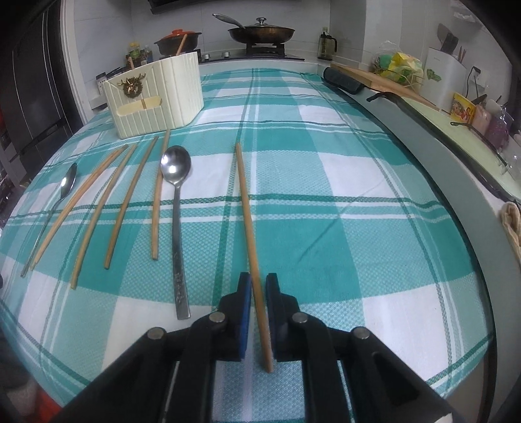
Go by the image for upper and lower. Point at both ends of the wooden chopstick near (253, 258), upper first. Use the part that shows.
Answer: (237, 142) and (270, 372)
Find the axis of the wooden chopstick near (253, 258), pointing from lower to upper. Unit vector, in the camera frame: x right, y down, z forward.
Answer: (-0.14, -0.73, 0.67)
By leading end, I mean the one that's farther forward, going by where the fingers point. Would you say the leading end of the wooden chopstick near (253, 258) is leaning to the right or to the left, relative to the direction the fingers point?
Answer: to the left
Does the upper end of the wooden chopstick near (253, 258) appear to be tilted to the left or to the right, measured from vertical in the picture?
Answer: to the left
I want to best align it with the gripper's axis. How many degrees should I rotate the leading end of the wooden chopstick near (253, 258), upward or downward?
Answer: turn it 36° downward
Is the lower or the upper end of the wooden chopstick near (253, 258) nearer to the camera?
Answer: the lower end
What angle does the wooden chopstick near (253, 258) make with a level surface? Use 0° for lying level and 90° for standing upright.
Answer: 1°
